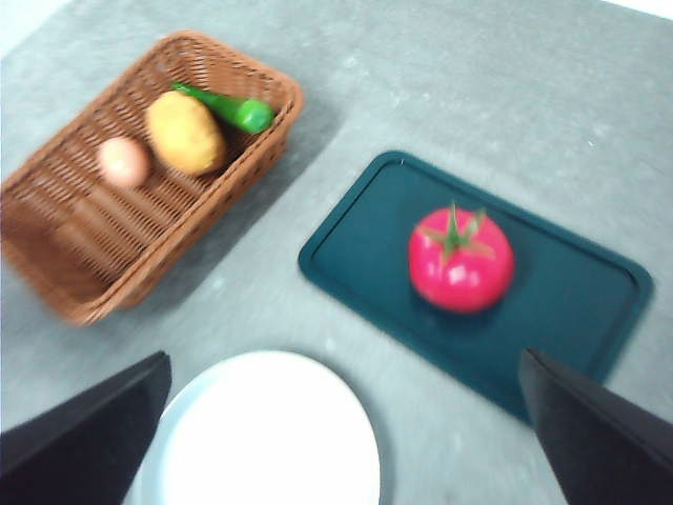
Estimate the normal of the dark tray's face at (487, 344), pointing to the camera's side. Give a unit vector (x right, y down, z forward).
x=-0.16, y=-0.43, z=-0.89
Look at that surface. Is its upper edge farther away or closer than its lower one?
farther away
